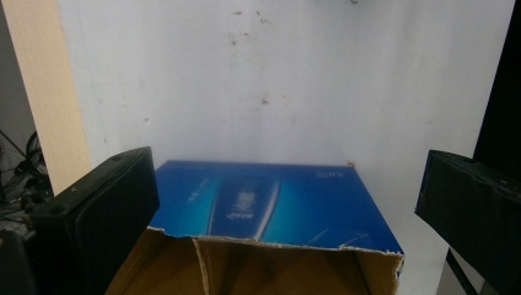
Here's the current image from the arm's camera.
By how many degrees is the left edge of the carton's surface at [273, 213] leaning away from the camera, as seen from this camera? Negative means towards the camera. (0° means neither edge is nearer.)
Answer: -5
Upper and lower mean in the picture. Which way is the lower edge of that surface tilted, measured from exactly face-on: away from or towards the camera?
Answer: Towards.
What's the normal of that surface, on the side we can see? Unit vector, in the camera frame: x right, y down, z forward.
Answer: (0.02, -0.95, -0.30)
